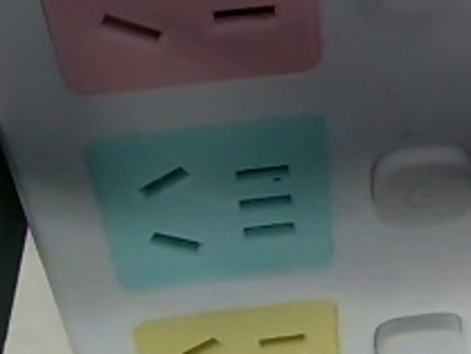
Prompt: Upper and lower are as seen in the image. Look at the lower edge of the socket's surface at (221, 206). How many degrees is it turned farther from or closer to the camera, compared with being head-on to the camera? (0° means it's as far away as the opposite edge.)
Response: 50 degrees farther

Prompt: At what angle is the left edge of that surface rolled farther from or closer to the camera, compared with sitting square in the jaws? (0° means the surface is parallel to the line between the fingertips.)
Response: 6 degrees closer

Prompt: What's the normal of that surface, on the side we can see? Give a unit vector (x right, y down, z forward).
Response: (0.03, 0.74, -0.67)

